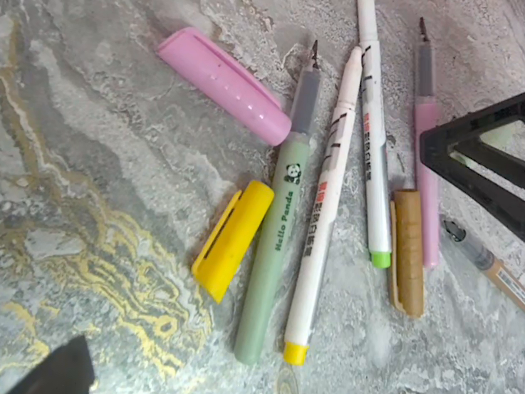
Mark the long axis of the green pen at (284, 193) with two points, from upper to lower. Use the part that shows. (319, 43) and (245, 363)
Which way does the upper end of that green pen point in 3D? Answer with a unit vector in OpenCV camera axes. [0.24, -0.97, 0.05]
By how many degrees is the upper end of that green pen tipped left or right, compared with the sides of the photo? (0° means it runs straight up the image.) Right by 13°
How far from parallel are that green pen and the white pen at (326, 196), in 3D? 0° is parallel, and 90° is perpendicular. 1°
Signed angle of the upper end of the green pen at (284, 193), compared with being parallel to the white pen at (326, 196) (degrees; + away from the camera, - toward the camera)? -1
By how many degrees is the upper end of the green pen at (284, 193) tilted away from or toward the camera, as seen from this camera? Away from the camera by 4°
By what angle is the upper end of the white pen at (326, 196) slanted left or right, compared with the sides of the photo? Right by 12°
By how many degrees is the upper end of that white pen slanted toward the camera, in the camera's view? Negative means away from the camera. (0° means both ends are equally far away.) -6
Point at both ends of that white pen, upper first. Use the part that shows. (358, 46) and (291, 364)
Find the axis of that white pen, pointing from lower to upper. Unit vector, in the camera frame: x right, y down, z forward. [0.25, -0.97, 0.06]
